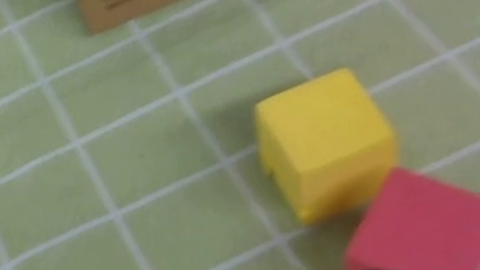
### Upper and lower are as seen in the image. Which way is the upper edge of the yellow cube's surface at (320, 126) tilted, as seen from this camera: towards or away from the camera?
away

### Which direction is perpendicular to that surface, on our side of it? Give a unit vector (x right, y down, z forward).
[-0.08, -0.57, -0.82]

